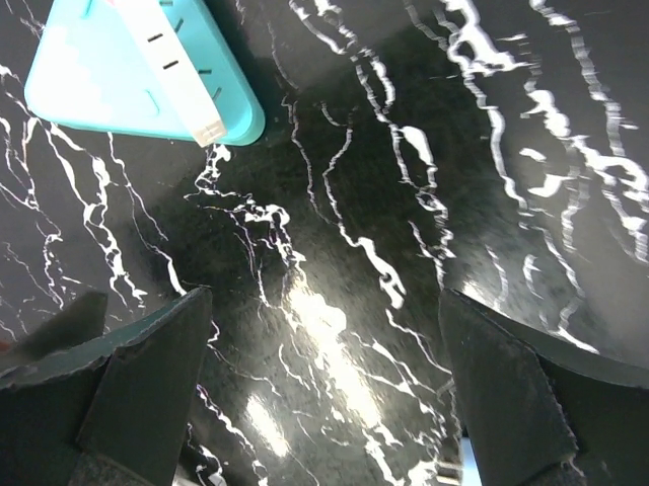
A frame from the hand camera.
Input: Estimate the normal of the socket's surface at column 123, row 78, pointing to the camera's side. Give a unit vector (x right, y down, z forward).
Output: [-0.07, 0.17, -0.98]
